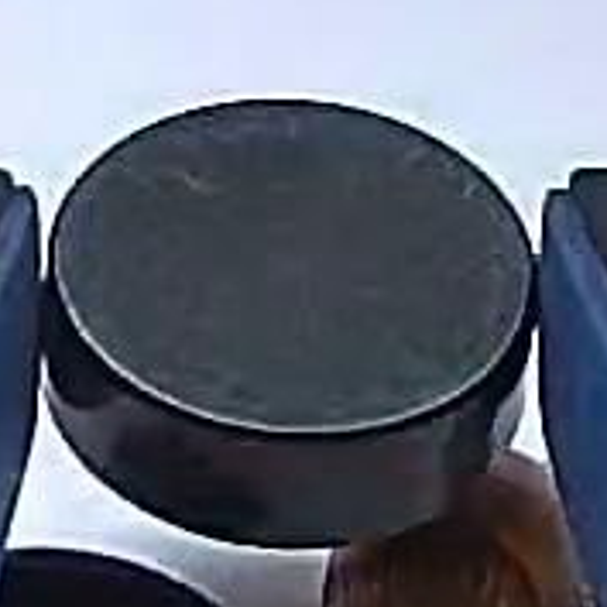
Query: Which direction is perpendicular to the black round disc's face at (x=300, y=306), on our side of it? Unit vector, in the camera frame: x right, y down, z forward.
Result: x=0.06, y=-0.65, z=-0.76
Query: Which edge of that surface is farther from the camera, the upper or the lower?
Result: upper
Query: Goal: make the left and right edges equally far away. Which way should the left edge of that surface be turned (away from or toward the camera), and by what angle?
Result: turn it away from the camera by 5°
